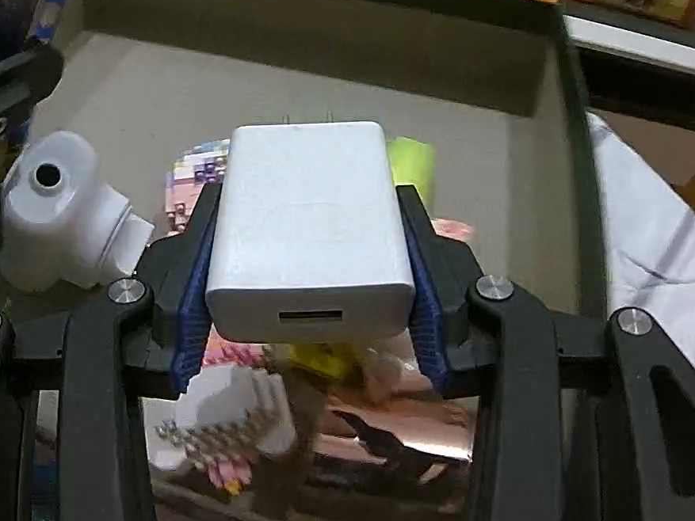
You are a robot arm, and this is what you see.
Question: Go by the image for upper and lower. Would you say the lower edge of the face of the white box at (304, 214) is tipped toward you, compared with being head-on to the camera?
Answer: yes

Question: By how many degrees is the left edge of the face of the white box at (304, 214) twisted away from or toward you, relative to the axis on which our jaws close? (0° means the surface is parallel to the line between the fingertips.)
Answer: 4 degrees away from me

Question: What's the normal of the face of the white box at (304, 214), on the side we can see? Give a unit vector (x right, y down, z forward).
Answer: (-0.01, -0.53, -0.85)

